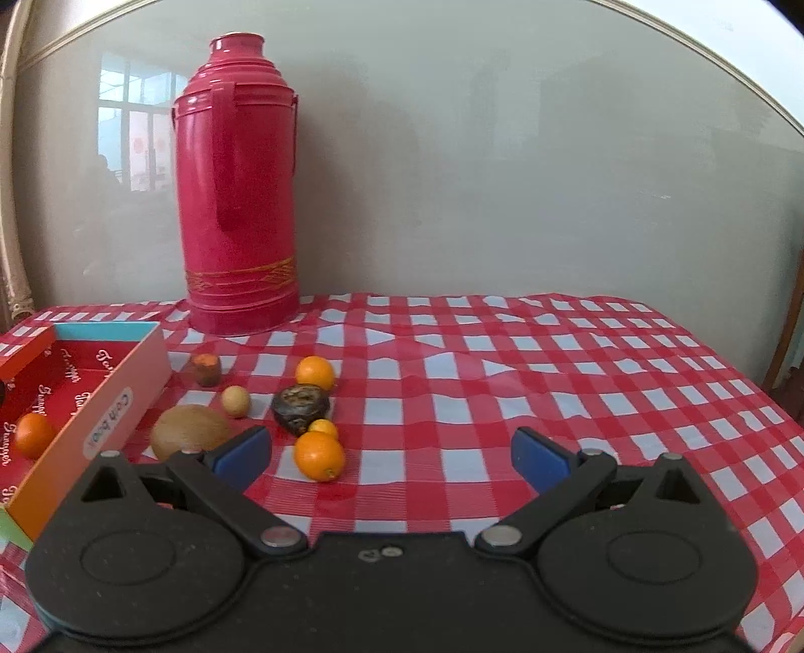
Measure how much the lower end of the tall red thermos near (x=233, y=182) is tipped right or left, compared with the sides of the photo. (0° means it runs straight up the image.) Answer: 3° right.
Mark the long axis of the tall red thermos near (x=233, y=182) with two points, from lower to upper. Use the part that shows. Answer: (x=250, y=333) and (x=234, y=32)
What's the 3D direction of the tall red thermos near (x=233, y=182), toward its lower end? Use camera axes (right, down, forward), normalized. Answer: x=-0.03, y=0.90, z=0.44
